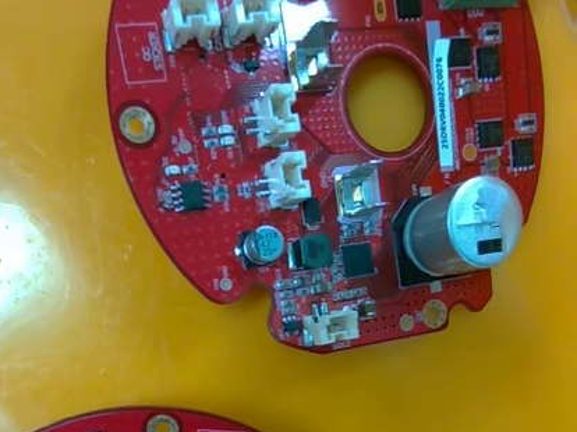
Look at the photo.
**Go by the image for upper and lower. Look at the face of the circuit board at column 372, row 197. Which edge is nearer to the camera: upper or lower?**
lower

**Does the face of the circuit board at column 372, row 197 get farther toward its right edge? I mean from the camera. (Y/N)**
Y

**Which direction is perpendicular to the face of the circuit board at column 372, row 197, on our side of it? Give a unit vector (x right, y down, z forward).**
(0.36, -0.22, -0.91)

